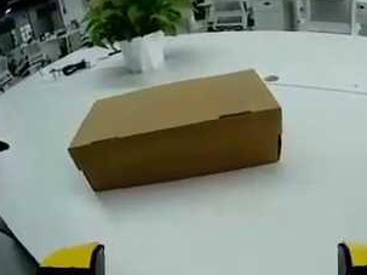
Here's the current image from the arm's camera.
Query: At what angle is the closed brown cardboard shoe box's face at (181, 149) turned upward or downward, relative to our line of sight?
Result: Down by 39 degrees
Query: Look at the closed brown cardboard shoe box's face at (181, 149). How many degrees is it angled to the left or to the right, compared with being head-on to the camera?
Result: 0 degrees
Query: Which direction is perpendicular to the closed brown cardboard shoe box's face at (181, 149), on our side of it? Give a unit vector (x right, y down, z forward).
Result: x=0.00, y=0.59, z=-0.81
